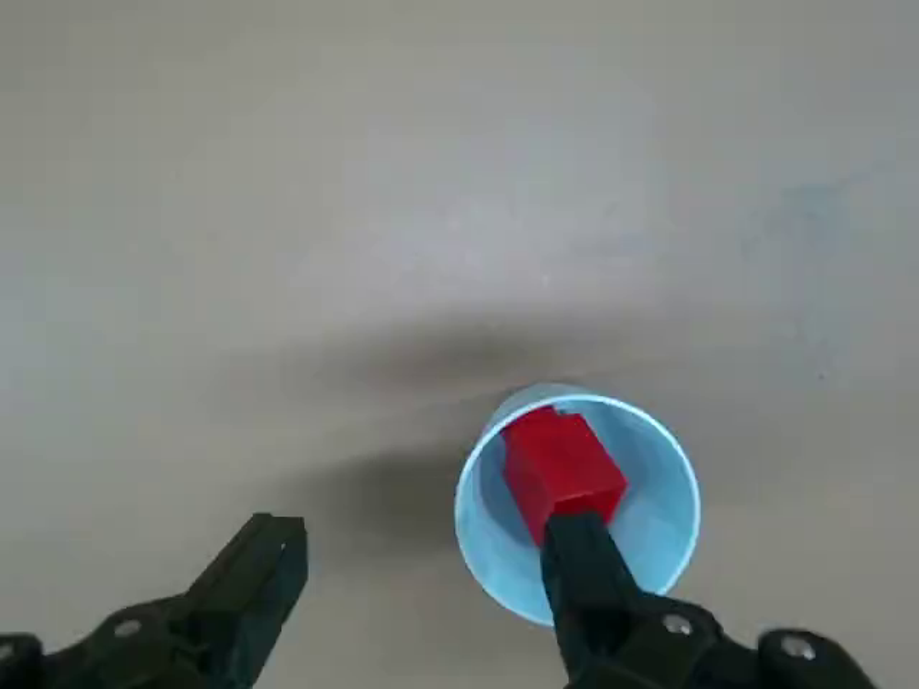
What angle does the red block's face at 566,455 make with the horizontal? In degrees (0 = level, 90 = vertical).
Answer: 60 deg.
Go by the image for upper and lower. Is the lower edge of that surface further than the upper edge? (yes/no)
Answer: No.
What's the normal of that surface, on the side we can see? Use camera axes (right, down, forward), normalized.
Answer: (-0.01, -0.82, -0.58)
